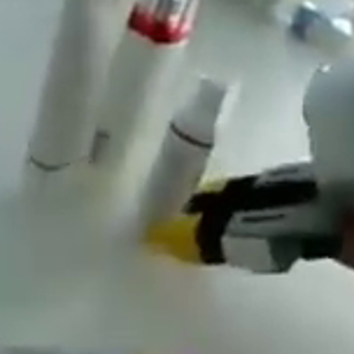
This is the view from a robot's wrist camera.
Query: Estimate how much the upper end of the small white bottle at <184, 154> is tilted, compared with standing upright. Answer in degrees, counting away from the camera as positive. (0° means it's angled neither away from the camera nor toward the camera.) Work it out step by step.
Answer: Ends: upper <217, 80>; lower <148, 227>
Axis, lower to upper (right, down, forward): [0.39, -0.79, -0.48]
Up: [0.36, -0.76, -0.54]
Result: 4
